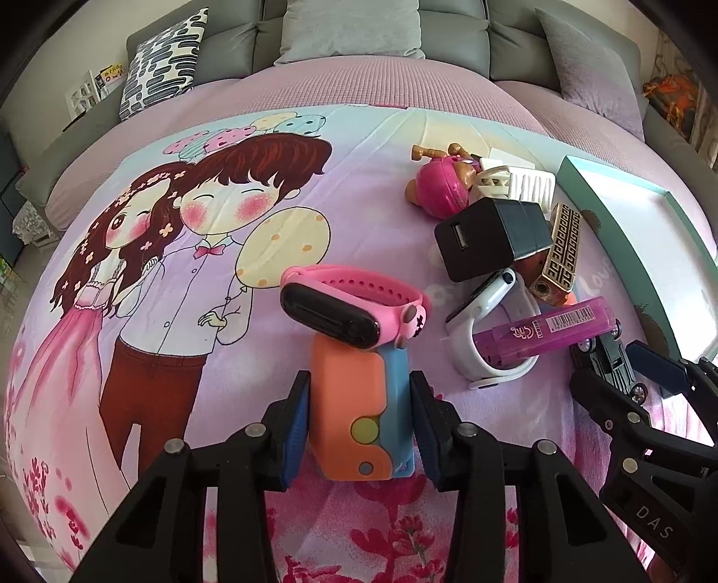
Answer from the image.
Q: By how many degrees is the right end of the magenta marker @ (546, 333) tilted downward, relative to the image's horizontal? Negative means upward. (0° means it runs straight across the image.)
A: -19
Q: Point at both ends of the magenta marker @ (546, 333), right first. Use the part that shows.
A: (612, 308) and (476, 355)
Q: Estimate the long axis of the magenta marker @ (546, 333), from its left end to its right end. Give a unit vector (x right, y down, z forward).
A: (0.93, -0.28, -0.24)
